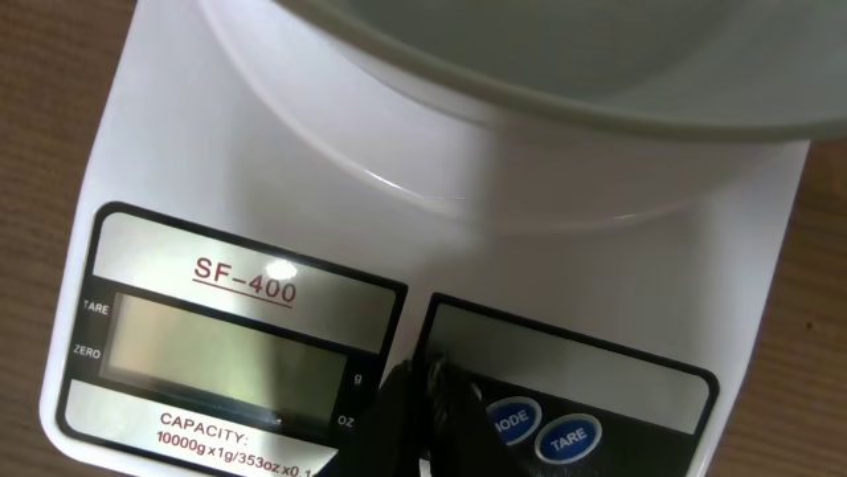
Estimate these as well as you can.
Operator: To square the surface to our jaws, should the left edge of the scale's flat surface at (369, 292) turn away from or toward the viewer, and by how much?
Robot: Turn it away from the viewer by 1 degree
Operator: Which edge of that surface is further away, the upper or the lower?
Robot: The lower edge
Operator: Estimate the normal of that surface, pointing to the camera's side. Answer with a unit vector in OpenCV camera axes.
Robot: [0.01, 0.12, -0.99]
